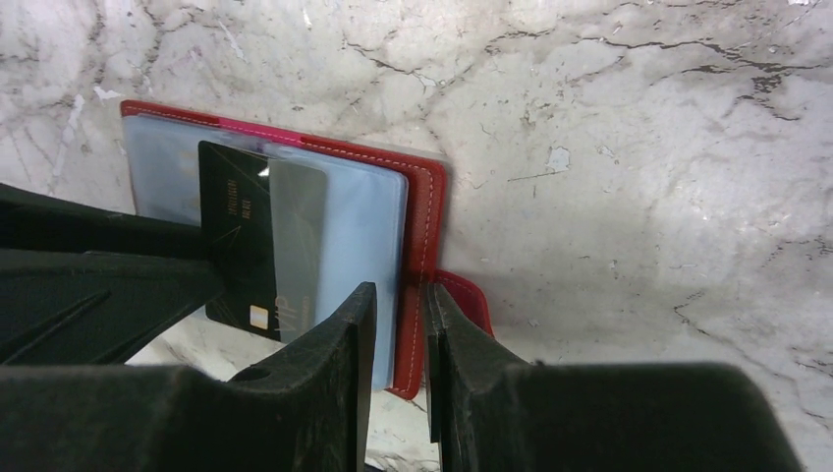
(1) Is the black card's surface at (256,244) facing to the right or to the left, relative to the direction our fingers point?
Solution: left
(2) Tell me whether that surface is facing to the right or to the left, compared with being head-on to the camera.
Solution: left
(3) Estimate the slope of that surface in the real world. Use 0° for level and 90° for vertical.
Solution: 7°
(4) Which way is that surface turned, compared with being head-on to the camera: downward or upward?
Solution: down
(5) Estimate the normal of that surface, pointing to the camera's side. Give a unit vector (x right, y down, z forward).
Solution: [-0.29, 0.37, -0.88]
